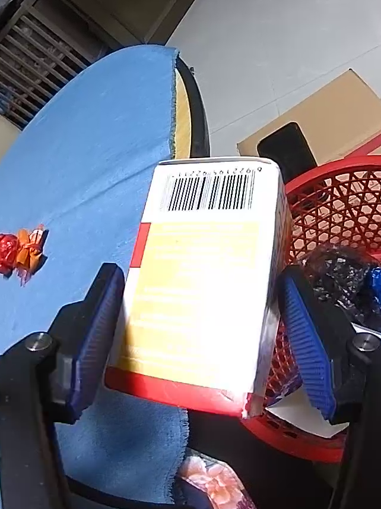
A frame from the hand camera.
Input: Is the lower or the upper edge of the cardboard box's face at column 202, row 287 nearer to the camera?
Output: lower
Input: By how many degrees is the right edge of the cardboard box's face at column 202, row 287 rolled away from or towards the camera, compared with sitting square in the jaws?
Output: 15 degrees towards
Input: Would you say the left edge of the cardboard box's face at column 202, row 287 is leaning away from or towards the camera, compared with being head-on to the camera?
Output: away
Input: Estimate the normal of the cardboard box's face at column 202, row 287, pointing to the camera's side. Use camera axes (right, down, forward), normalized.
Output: [-0.27, -0.28, -0.92]
